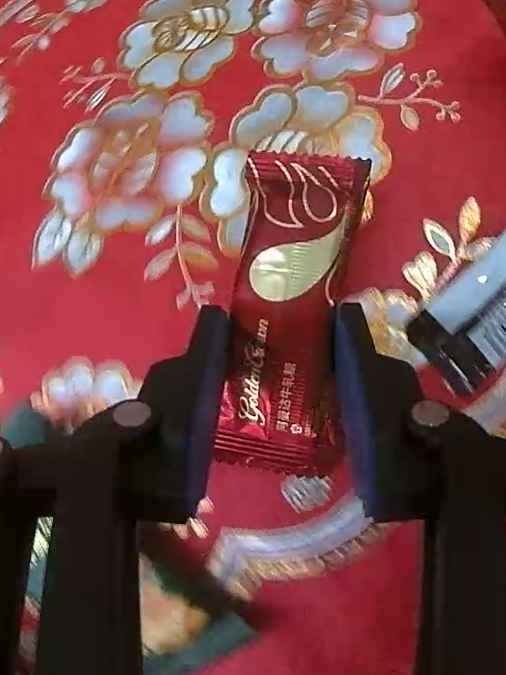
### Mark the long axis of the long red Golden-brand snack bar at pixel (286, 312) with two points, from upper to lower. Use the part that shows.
(305, 153) and (266, 469)

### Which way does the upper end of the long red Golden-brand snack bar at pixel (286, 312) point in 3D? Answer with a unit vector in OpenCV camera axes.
x=0.13, y=-0.99, z=0.02

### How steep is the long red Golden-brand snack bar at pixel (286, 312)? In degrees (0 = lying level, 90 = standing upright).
5°

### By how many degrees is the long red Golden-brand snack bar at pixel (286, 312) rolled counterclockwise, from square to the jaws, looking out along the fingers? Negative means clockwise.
-9

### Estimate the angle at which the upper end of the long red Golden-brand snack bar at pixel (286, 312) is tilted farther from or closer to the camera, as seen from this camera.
5° farther from the camera

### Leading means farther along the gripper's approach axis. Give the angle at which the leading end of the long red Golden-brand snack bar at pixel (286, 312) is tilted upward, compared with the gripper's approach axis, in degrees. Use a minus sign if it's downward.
57

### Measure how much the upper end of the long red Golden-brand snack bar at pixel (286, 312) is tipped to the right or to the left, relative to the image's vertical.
7° to the right

